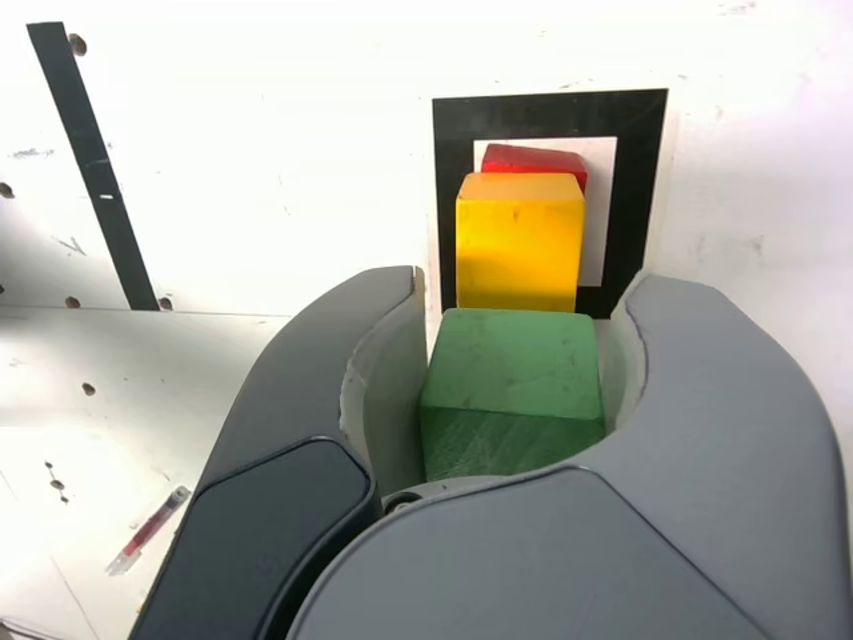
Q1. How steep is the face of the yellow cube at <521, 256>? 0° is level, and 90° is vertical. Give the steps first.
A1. Normal (right, down, forward): [-0.17, 0.42, -0.89]
Up: [-0.17, 0.46, -0.87]
Result: 3 deg

